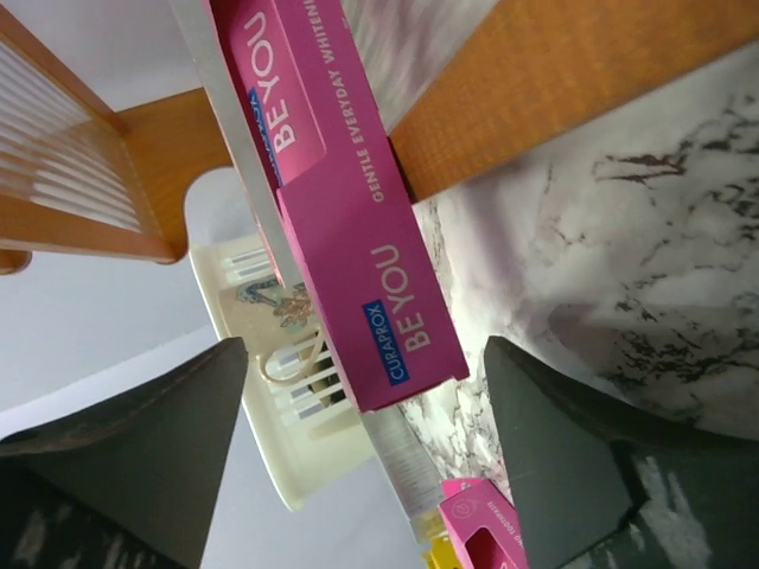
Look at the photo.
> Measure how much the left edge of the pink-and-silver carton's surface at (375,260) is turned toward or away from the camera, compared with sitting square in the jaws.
7° toward the camera
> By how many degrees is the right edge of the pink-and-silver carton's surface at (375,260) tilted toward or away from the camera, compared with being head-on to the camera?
6° away from the camera
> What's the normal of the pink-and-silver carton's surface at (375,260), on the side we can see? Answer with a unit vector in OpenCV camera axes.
[0.12, -0.02, -0.99]
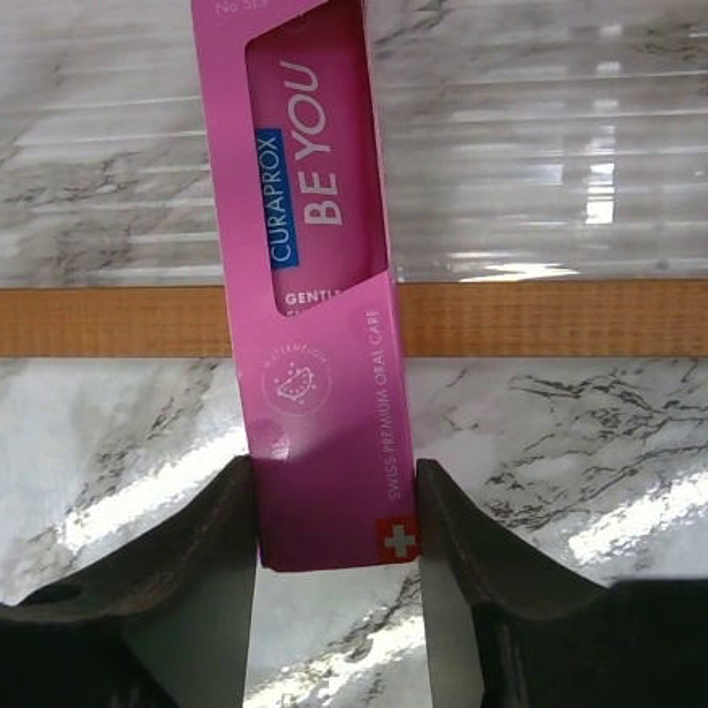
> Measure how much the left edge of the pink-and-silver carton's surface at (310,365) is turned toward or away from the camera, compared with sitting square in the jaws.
1° away from the camera
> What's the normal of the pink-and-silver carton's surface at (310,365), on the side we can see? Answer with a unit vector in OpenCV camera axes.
[-0.04, -0.01, -1.00]
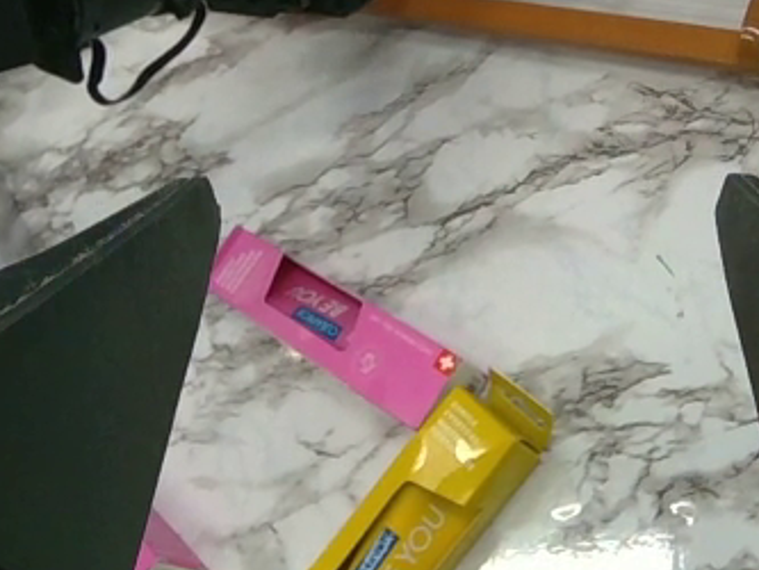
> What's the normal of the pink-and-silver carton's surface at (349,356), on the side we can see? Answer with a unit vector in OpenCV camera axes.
[-0.49, -0.36, -0.79]
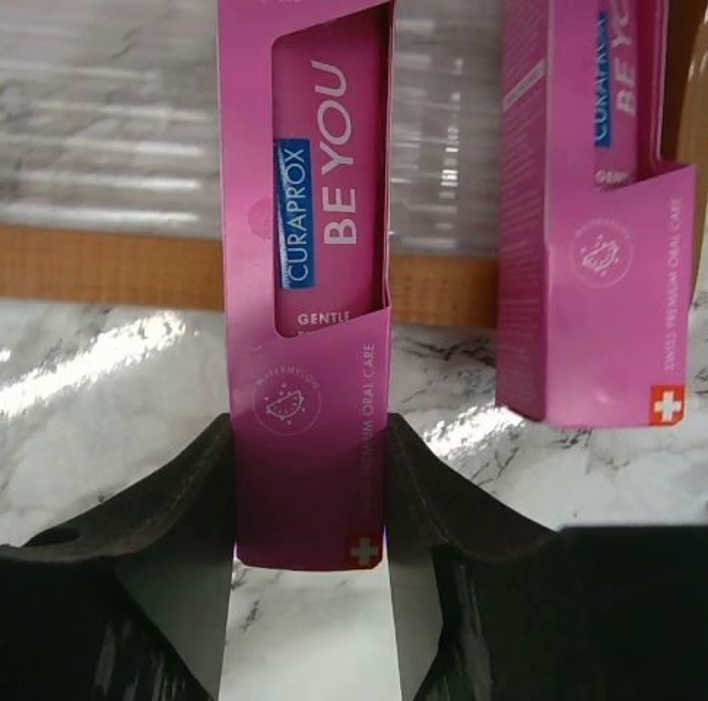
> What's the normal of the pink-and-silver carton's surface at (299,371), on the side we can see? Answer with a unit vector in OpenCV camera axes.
[0.13, 0.17, -0.98]
